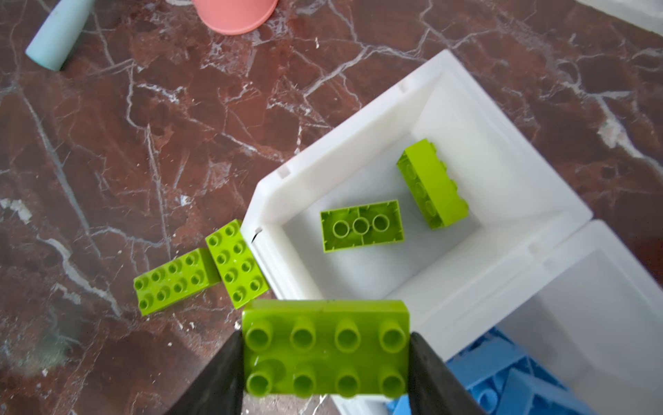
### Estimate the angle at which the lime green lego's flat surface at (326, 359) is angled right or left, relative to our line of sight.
1° left

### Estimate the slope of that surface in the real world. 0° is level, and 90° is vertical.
9°

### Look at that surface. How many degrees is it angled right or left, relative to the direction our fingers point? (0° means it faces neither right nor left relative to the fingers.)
2° left

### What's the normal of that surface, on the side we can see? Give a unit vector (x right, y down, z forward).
[0.01, -0.02, -1.00]

